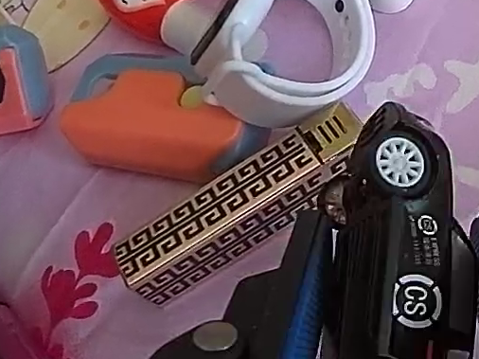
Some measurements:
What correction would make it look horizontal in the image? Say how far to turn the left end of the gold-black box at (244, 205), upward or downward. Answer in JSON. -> {"turn": "up", "degrees": 38}
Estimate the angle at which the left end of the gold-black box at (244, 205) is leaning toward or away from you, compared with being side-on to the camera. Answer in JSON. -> {"direction": "away", "degrees": 6}
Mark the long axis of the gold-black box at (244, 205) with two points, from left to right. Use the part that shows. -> (131, 292) and (356, 117)
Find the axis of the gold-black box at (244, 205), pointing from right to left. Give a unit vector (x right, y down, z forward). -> x=-0.79, y=0.61, z=0.07
